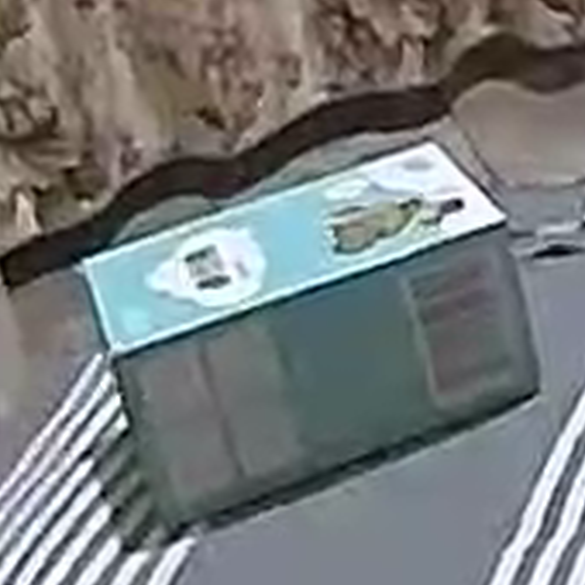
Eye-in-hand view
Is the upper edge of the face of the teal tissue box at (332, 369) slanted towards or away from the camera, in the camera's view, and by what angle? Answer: Towards by 15°
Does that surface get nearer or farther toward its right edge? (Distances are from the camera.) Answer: Farther
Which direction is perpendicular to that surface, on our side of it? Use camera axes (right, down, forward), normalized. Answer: (0.17, 0.23, -0.96)
